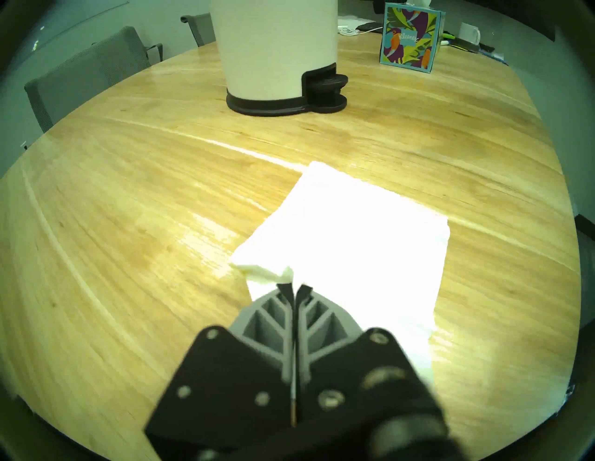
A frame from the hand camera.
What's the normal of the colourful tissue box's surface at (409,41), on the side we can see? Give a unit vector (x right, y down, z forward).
[-0.53, 0.69, -0.50]
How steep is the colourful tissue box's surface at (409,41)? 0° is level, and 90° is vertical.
90°
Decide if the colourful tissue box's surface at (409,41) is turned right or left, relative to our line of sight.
left
